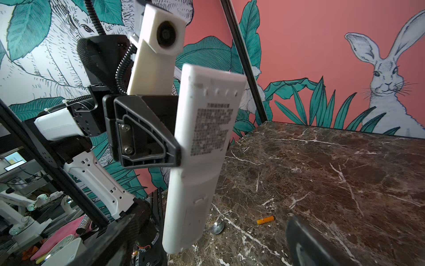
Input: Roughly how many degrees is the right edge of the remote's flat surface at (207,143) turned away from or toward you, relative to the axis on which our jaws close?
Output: 32 deg away
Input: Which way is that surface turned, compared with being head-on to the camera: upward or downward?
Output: Down
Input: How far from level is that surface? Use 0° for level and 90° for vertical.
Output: 67 deg
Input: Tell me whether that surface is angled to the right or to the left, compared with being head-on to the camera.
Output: Right
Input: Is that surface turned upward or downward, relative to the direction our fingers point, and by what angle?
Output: 6 deg down
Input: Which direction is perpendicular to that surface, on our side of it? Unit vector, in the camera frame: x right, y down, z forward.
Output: [0.55, 0.44, -0.71]
